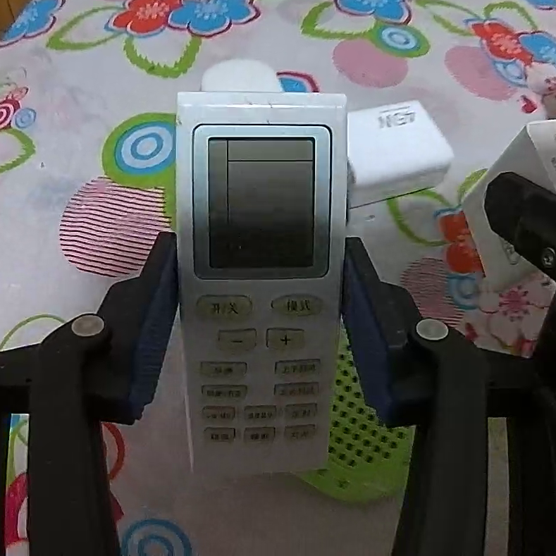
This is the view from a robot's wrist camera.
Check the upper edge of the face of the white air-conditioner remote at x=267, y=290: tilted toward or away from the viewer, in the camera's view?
toward

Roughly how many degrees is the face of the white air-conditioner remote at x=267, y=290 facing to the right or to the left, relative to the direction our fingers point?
right by 2 deg

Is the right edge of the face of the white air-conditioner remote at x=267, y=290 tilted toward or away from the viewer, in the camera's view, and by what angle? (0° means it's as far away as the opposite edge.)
away by 5 deg

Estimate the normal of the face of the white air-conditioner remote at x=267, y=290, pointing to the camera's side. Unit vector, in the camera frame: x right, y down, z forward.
[0.10, 0.32, -0.94]

